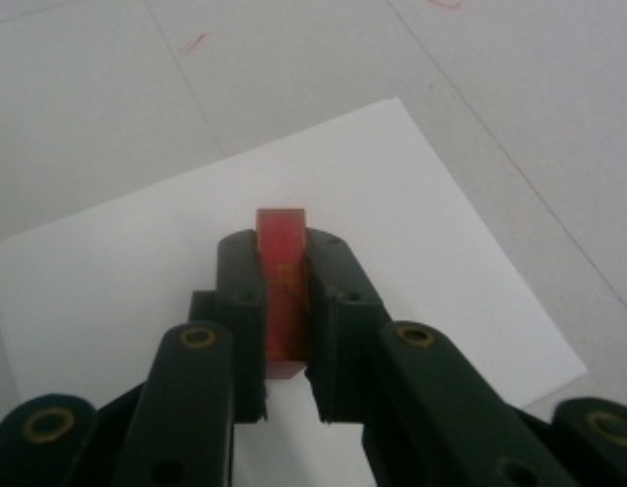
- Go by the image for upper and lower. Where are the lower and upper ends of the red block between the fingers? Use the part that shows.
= <292, 378> and <280, 208>
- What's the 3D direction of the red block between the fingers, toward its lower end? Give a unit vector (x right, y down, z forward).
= (0.09, 0.90, -0.43)
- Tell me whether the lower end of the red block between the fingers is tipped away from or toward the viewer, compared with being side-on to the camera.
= Toward.
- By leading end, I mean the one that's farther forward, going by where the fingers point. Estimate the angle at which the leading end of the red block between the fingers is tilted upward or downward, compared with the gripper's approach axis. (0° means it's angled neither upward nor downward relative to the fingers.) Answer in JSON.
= {"direction": "up", "degrees": 46}
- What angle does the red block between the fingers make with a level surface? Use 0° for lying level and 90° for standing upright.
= 4 degrees.
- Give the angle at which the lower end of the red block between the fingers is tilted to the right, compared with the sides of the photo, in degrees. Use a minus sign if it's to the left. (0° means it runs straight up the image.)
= 4
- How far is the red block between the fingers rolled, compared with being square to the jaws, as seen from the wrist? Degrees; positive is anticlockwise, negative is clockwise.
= 2
